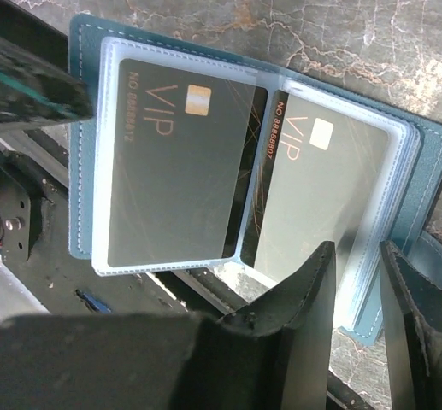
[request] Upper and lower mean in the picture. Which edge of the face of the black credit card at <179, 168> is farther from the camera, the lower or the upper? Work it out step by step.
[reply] Normal (right, down, forward): (0.39, 0.40, -0.83)
Result: lower
